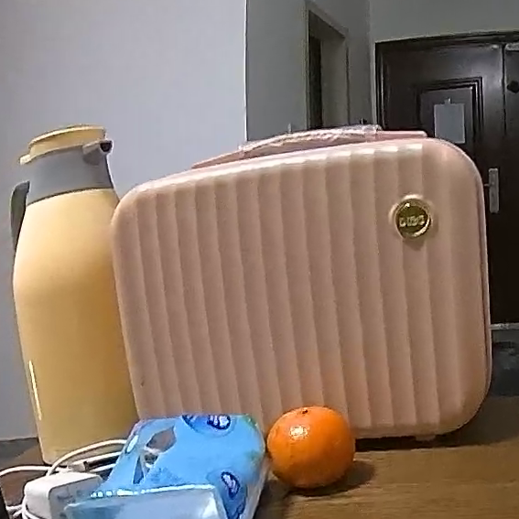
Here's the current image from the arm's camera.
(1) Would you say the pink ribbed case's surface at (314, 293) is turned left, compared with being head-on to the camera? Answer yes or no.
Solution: yes
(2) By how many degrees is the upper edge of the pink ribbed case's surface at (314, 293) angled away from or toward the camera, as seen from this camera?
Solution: 8° toward
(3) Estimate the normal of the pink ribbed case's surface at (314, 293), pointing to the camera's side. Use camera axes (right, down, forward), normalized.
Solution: (-0.34, 0.09, -0.94)
